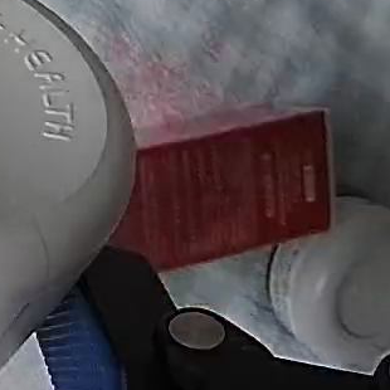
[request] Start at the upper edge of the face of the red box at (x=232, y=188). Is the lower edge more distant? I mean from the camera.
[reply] Yes
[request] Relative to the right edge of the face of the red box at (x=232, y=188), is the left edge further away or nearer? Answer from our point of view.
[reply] Nearer
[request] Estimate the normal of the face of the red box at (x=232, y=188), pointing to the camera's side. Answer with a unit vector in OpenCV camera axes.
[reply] [0.37, 0.17, -0.91]
